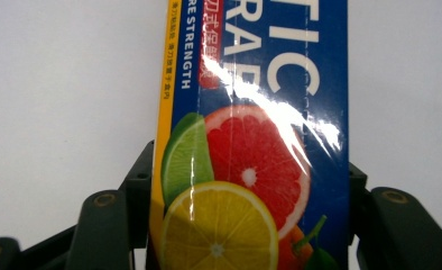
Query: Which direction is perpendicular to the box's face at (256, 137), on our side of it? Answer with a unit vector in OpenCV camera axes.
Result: (0.04, -0.13, -0.99)
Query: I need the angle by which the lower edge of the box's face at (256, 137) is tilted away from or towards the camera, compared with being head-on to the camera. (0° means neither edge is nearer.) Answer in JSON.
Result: {"direction": "towards", "degrees": 7}
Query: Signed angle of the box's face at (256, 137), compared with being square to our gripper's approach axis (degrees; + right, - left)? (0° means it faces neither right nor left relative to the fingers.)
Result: 0
